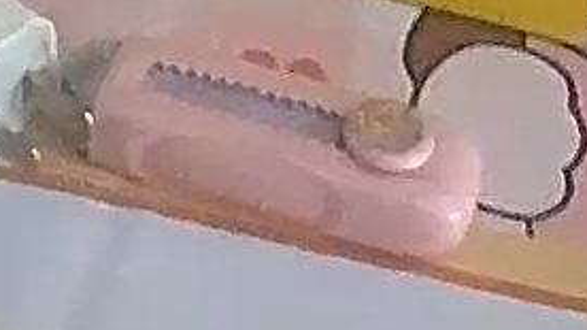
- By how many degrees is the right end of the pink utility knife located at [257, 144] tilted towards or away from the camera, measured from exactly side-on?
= 10 deg towards the camera
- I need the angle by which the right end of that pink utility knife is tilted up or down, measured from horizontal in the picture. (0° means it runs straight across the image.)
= 15 deg down
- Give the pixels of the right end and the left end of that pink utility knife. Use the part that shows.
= [476, 205] and [37, 84]
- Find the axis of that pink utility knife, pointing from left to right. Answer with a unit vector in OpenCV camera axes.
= [0.95, 0.26, -0.14]
